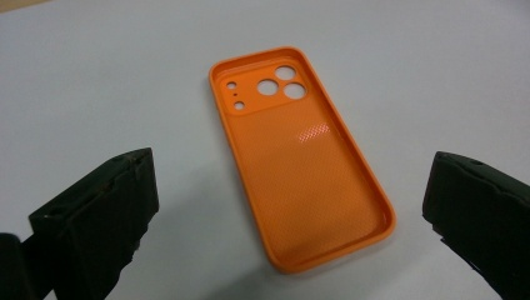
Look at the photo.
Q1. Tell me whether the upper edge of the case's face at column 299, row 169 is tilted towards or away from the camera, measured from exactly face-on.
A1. Away from the camera

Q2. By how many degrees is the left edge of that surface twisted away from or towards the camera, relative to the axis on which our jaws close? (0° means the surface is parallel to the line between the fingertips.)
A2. 0°

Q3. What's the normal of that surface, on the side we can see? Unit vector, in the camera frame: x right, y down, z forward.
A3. [0.01, -0.48, -0.87]

